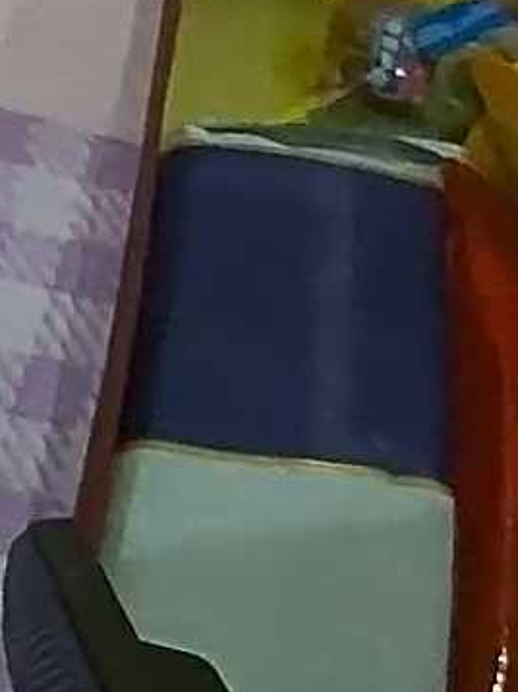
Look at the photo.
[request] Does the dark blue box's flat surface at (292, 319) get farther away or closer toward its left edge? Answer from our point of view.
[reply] Closer
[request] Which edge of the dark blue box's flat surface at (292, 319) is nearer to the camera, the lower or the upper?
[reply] Lower
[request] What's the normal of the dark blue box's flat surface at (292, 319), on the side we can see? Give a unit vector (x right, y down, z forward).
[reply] x=0.25, y=-0.52, z=-0.82
